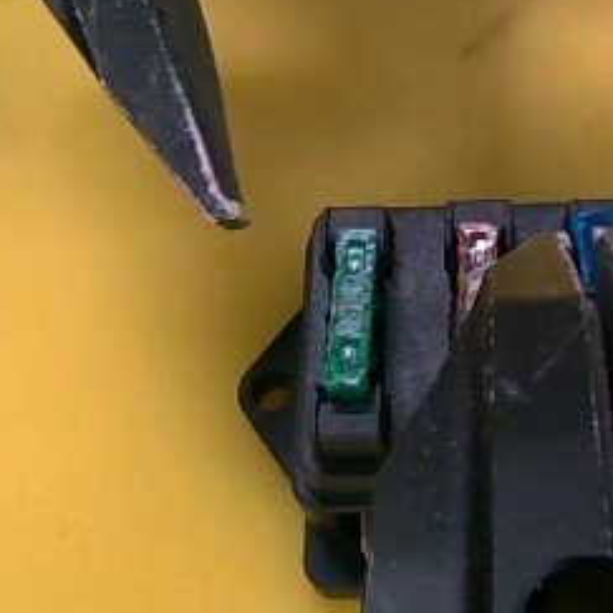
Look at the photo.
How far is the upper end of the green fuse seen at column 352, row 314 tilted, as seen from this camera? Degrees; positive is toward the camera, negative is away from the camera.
-32
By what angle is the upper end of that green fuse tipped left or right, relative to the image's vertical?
6° right
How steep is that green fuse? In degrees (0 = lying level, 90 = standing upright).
9°
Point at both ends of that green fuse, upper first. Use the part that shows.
column 360, row 230 and column 343, row 401
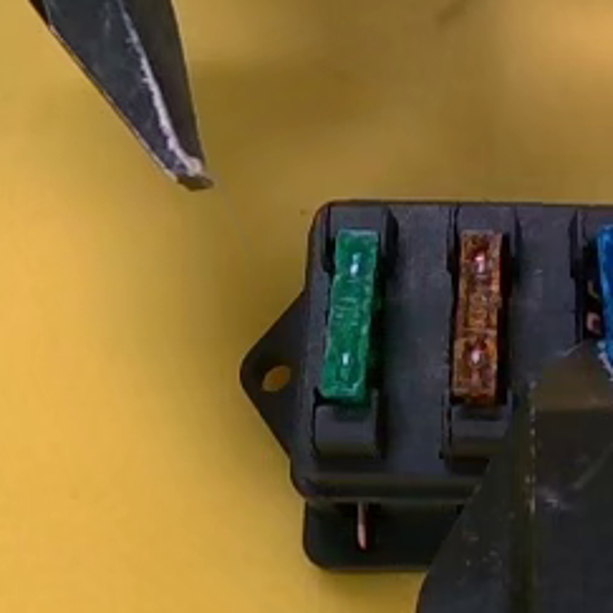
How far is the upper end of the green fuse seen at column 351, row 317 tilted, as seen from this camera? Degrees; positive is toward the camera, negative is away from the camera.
-22
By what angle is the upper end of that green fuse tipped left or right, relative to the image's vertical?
5° right
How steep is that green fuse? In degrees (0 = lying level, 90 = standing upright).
1°
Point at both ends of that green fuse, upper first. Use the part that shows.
column 359, row 231 and column 344, row 403
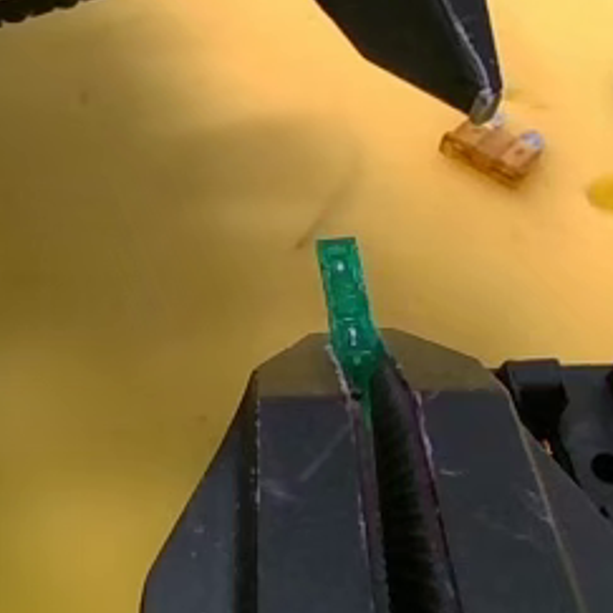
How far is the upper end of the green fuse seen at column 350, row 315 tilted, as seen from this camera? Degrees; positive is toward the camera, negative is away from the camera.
-45
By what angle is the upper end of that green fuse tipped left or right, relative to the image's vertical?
11° left
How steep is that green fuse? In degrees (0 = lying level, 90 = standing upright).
8°
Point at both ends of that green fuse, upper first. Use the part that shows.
column 334, row 237 and column 365, row 394
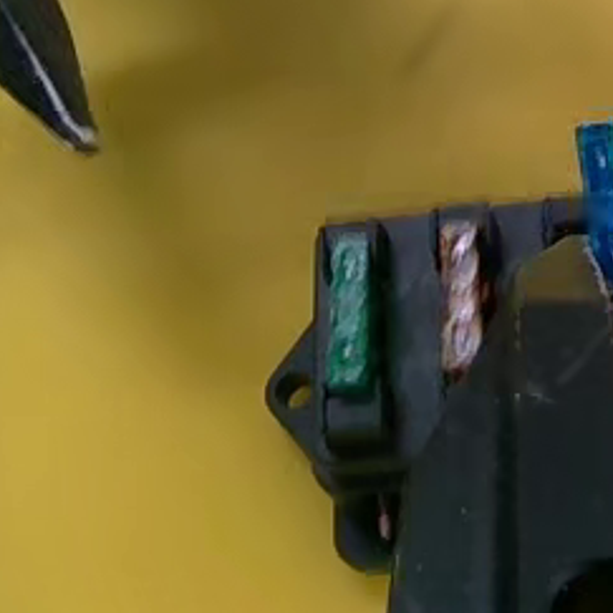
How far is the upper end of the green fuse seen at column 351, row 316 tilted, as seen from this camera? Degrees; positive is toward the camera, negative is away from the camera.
-27
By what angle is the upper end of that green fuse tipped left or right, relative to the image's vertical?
0°
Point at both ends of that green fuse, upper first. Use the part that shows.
column 351, row 233 and column 350, row 400
